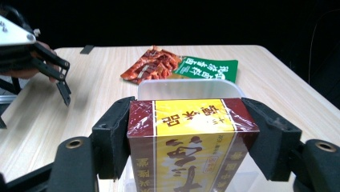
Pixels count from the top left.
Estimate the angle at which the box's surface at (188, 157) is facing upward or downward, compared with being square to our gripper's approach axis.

Down by 19°

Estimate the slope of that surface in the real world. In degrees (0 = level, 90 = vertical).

87°

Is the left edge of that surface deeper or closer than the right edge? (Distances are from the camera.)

Closer

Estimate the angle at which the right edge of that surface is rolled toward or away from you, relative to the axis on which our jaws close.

Away by 6°

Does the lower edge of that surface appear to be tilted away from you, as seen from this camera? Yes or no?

Yes

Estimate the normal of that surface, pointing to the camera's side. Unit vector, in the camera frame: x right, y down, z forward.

[0.10, 0.60, -0.80]

